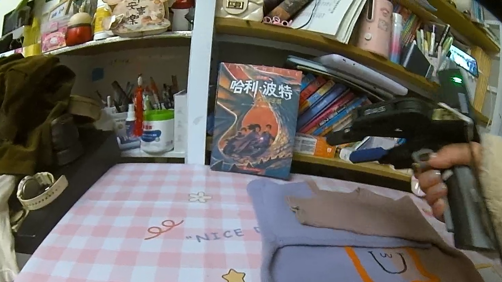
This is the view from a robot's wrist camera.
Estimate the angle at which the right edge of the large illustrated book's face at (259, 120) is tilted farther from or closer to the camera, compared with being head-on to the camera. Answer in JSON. {"direction": "closer", "degrees": 2}
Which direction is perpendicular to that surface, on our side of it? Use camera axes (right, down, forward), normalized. [-0.06, 0.02, -1.00]
